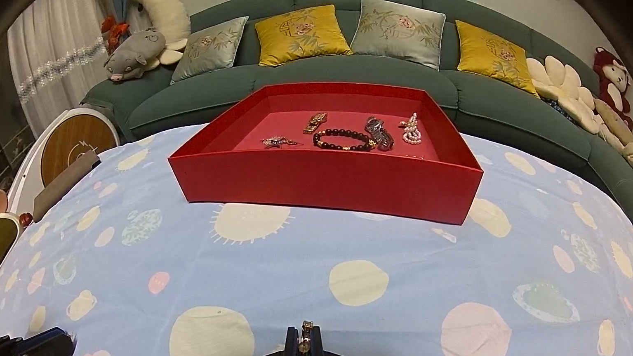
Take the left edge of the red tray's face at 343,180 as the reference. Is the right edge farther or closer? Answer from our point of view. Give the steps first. Normal (right, down, forward): x=-0.20, y=0.56, z=-0.81
Result: Closer.
